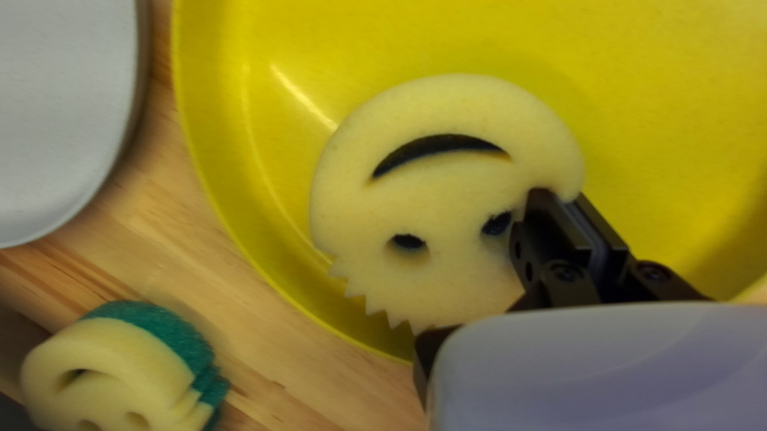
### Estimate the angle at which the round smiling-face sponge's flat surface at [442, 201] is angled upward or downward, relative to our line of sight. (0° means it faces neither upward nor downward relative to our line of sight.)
24° down

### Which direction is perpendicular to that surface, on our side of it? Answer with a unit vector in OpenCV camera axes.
x=-0.10, y=0.44, z=-0.89

